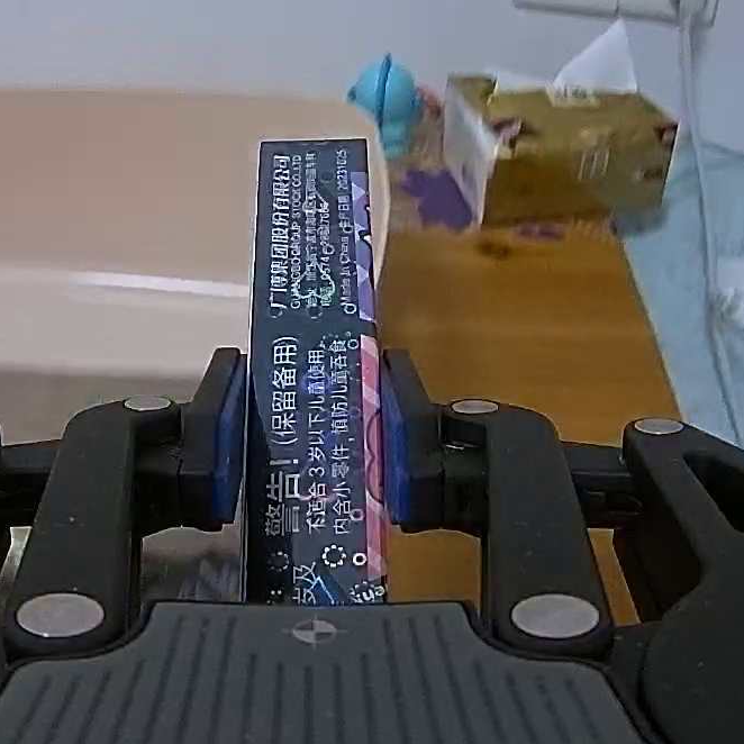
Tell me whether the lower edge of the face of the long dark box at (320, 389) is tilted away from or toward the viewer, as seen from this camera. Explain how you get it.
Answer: Normal (right, down, forward): (-0.03, -0.55, -0.84)
Result: Toward
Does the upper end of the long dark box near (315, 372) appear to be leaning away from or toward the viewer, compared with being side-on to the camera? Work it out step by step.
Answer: Ends: upper (318, 138); lower (312, 605)
Axis, lower to upper (right, down, forward): (-0.03, -0.84, 0.55)
Result: Away
